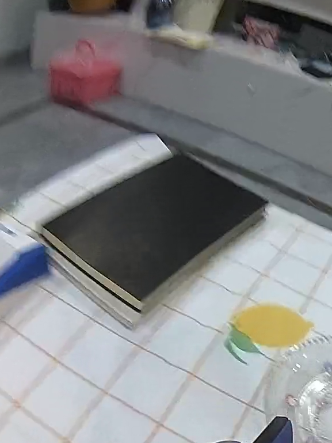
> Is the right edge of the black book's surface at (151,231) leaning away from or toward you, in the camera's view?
Away from me
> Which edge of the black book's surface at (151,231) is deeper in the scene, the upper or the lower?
The upper edge
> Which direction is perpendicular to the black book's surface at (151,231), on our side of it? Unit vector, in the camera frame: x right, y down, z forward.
[0.12, -0.77, -0.62]
